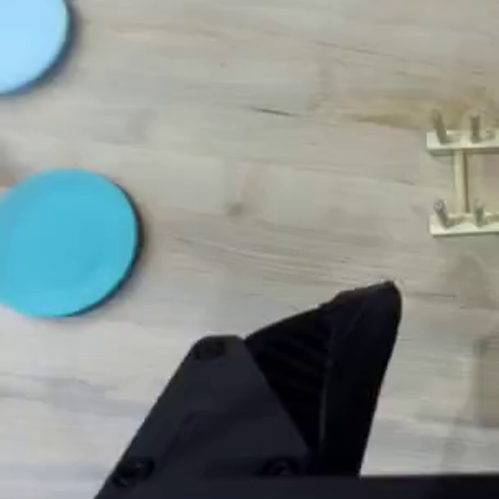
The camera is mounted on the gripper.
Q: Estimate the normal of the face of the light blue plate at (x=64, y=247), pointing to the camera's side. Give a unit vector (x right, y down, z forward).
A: (-0.41, -0.16, -0.90)
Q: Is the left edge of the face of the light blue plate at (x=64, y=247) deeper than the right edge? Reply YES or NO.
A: YES
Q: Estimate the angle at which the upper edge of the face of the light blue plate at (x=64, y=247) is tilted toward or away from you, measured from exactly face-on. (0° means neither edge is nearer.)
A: Away from me by 12°.
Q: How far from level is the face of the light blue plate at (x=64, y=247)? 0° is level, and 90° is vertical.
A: 1°.
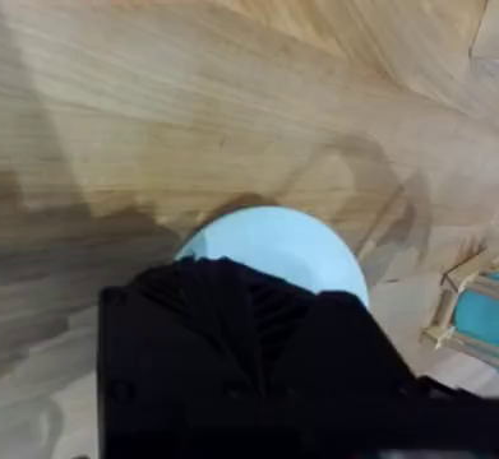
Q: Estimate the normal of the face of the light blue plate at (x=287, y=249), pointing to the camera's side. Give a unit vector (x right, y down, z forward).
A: (0.47, 0.06, -0.88)
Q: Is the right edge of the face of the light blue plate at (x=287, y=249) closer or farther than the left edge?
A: Farther.
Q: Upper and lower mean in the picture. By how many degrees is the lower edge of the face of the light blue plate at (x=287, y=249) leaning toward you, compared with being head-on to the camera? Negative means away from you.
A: -6
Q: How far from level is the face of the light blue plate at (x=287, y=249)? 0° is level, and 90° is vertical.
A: 32°.
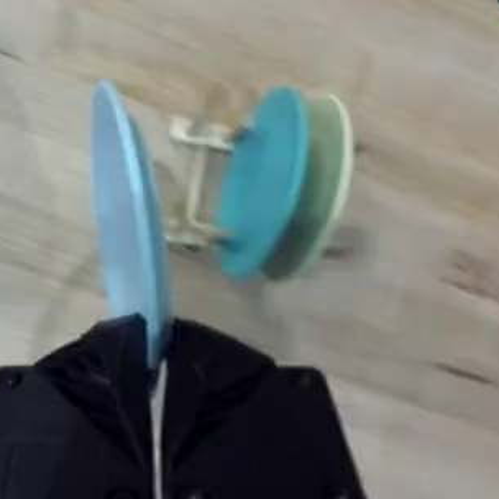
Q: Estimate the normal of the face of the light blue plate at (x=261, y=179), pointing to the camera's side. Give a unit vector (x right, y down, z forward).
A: (-0.90, -0.21, -0.37)
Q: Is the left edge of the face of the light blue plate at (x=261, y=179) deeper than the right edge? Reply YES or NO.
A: YES
